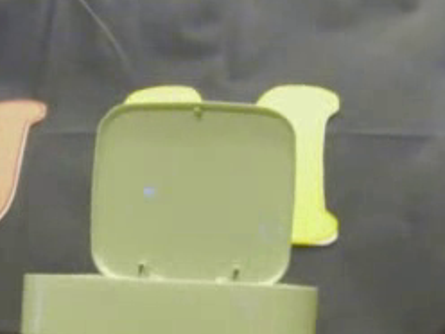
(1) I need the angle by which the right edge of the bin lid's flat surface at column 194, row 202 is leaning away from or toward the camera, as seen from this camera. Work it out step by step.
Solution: Normal (right, down, forward): x=-0.03, y=-0.14, z=-0.99
Result: 5° toward the camera.
